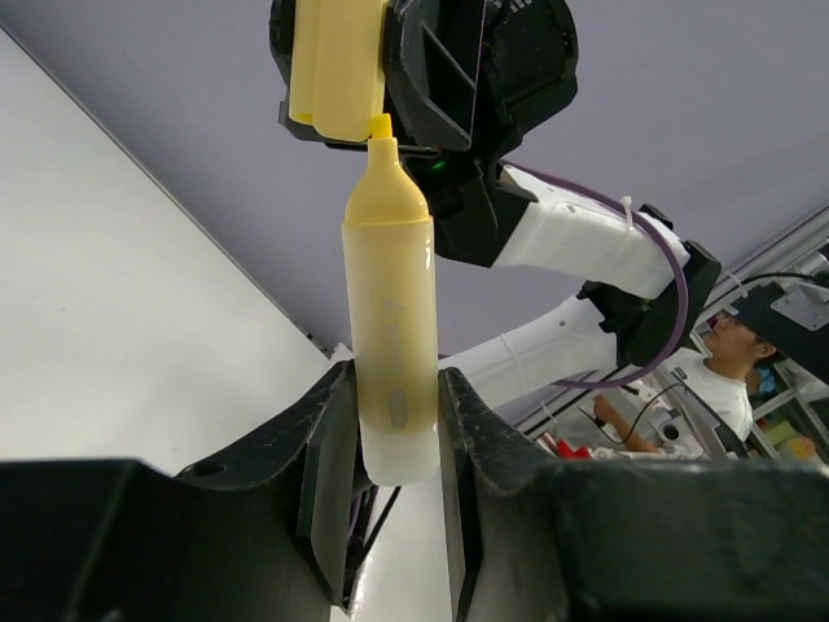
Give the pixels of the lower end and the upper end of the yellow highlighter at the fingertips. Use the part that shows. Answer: column 401, row 484 and column 383, row 115
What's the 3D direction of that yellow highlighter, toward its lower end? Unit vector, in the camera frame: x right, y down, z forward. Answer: (0.04, 0.96, 0.27)
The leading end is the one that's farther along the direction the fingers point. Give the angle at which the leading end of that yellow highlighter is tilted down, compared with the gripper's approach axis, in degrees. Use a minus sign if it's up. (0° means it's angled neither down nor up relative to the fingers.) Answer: -55
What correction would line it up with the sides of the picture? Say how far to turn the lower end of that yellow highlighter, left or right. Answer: Turn it 3° left.
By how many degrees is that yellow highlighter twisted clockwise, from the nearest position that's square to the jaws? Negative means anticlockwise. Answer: -2
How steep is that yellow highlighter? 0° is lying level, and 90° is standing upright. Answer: 38°.
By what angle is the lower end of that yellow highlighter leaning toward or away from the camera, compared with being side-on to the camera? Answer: 16° away.
